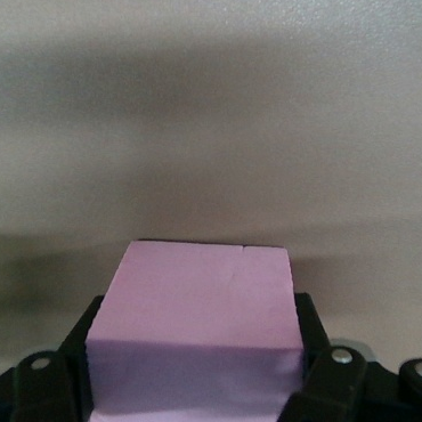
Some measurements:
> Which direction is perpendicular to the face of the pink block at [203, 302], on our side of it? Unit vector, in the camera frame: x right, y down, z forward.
(0.02, -0.92, -0.40)
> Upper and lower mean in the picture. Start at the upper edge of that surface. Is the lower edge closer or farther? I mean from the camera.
closer
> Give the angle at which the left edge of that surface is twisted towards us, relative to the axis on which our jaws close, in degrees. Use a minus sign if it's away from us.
3
